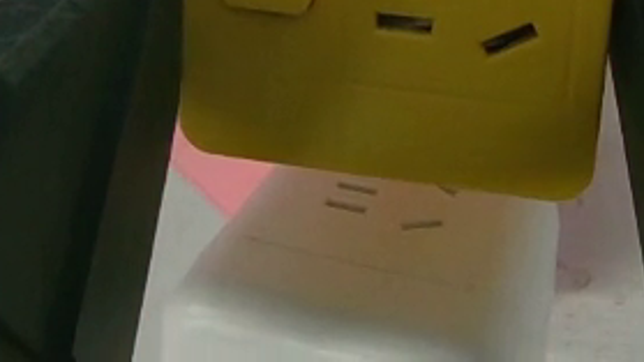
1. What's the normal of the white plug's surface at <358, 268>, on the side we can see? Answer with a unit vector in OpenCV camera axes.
[-0.02, -0.78, -0.63]
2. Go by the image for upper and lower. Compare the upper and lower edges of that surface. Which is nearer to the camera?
Lower
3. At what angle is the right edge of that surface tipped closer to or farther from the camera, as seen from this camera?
0 degrees
